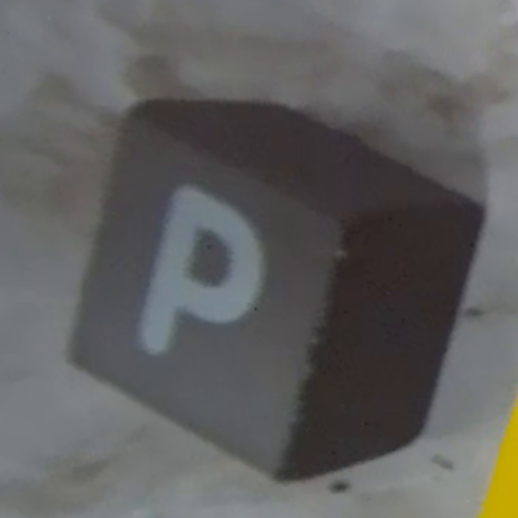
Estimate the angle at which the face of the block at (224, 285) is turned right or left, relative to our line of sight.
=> 56° left
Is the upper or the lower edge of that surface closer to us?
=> upper
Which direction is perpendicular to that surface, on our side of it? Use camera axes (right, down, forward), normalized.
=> (-0.81, 0.10, -0.58)
